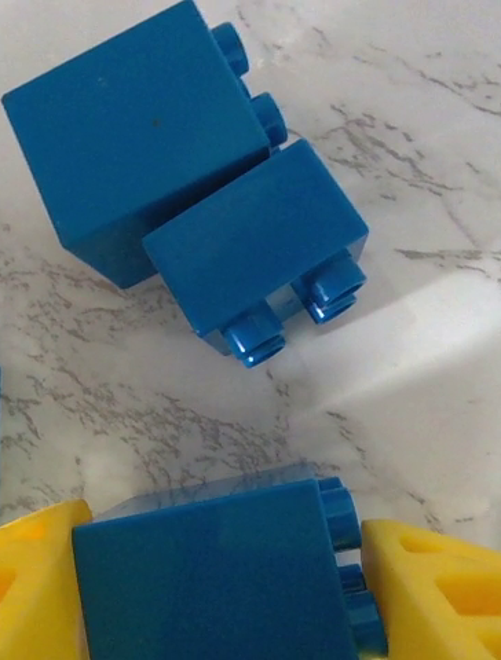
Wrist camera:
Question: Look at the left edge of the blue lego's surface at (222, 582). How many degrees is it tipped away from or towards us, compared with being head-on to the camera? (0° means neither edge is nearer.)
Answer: away from us by 6°

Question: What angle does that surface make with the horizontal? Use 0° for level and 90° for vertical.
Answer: 3°

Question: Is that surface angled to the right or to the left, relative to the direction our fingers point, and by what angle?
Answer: to the left by 6°

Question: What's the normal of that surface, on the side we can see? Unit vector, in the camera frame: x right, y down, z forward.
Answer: (-0.06, -0.18, -0.98)

